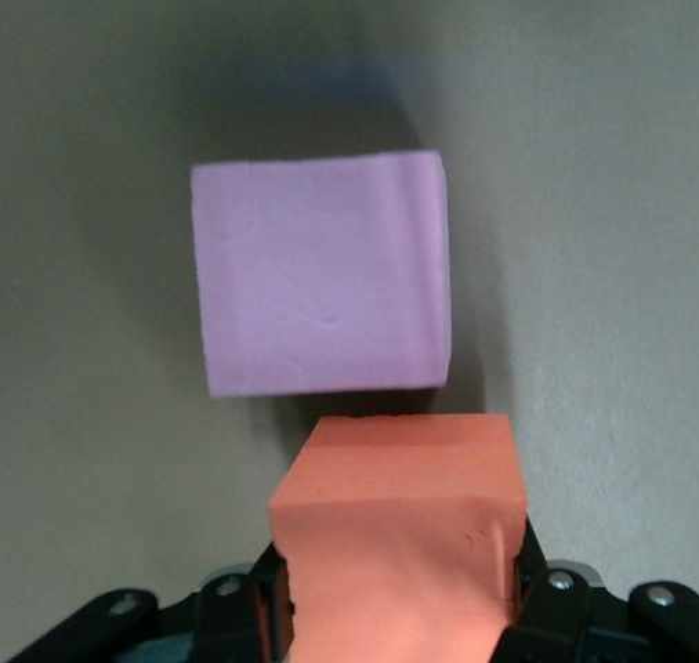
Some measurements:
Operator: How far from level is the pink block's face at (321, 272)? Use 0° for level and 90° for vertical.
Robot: 3 deg
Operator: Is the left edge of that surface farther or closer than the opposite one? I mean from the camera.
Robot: farther
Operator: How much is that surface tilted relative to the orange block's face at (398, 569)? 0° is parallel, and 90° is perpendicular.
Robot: 5 deg
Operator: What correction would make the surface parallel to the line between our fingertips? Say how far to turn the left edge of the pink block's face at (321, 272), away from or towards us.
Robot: 0 deg
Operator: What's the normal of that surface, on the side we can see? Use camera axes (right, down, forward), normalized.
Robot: (-0.16, 0.06, -0.99)
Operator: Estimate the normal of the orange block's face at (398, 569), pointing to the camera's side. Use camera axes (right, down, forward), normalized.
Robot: (-0.17, 0.15, -0.97)
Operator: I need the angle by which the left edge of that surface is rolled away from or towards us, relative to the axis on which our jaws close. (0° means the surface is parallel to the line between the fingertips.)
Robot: 0 deg
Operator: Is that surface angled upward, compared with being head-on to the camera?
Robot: nope
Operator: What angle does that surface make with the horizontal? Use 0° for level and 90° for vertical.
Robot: 3 deg
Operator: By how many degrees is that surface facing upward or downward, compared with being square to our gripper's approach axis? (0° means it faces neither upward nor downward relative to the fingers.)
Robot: 2 deg downward
